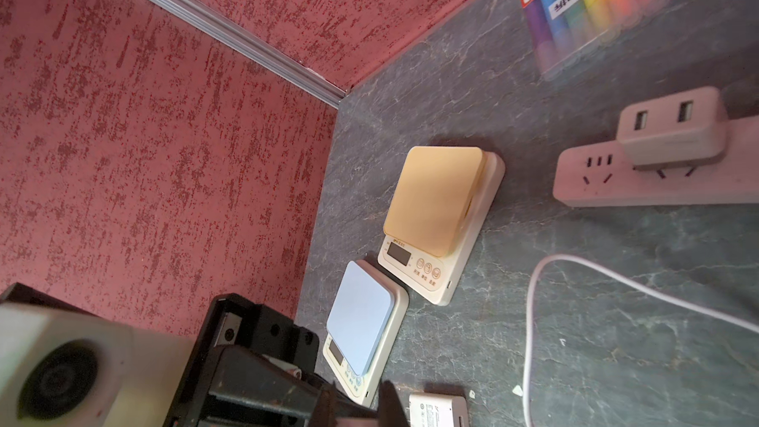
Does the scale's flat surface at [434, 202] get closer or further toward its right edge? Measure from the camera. Closer.
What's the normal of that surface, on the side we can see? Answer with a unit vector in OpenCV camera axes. (-0.76, -0.26, -0.59)
